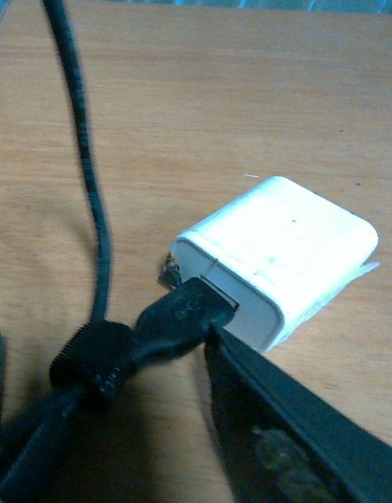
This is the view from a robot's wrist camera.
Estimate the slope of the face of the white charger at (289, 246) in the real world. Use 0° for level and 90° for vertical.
3 deg

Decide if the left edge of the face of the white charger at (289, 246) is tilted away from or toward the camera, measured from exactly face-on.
toward the camera

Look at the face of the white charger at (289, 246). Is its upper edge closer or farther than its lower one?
farther

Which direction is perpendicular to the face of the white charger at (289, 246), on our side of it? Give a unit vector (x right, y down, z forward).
[0.28, -0.68, -0.67]

